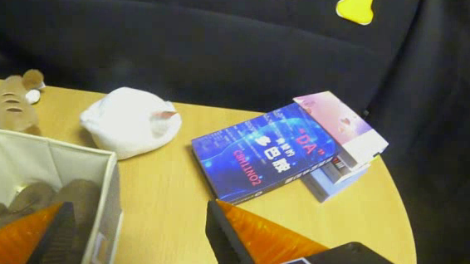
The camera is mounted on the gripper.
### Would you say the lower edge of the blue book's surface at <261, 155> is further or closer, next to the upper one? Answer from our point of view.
Closer

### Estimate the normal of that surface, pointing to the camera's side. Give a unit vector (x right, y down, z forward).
[0.05, -0.65, -0.76]

